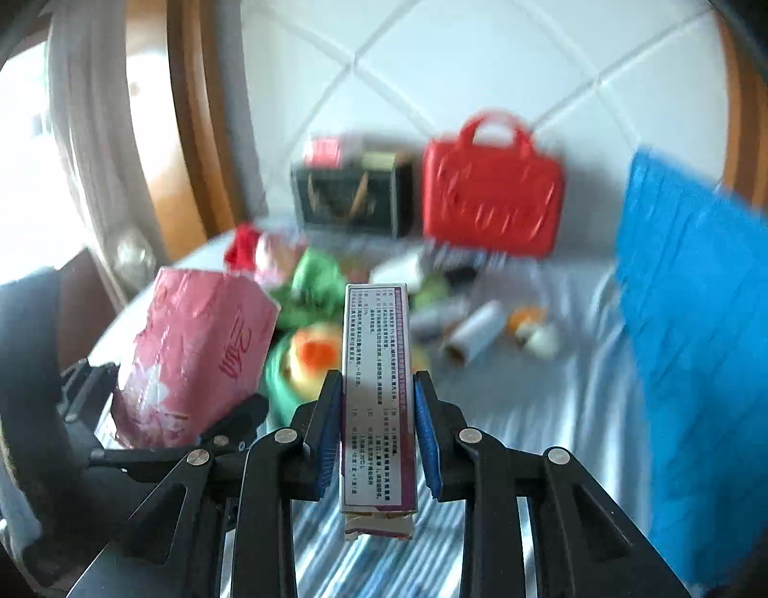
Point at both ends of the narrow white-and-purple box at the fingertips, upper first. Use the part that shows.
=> (380, 283) and (378, 540)
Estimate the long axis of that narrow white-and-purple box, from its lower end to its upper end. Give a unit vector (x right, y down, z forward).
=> x=0.00, y=-0.86, z=0.51
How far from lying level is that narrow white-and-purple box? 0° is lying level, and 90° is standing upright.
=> 21°.
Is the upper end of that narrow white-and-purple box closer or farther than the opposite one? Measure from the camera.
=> Farther.
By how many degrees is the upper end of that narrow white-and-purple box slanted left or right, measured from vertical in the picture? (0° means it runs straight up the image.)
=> Right by 1°.
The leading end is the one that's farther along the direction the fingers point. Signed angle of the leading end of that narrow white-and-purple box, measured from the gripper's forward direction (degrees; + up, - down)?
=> 45
